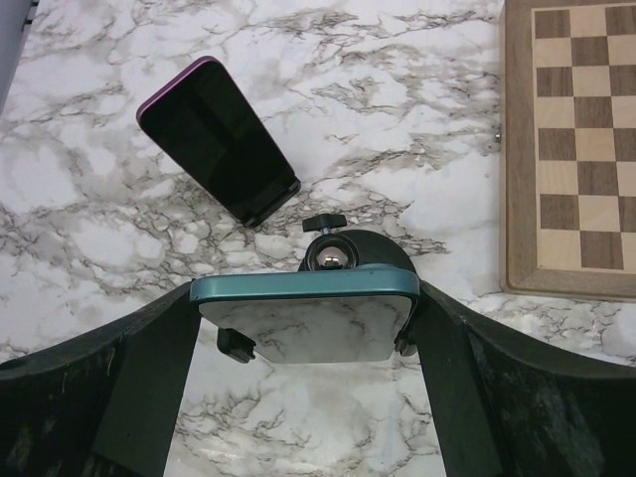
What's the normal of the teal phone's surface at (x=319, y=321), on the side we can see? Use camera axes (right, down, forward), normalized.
[0.00, 0.90, -0.43]

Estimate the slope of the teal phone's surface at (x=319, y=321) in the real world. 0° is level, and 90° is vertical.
79 deg.

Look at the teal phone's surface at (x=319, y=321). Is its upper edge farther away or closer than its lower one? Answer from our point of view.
Closer.

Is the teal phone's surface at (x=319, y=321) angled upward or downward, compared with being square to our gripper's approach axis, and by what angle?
Down by 15 deg.

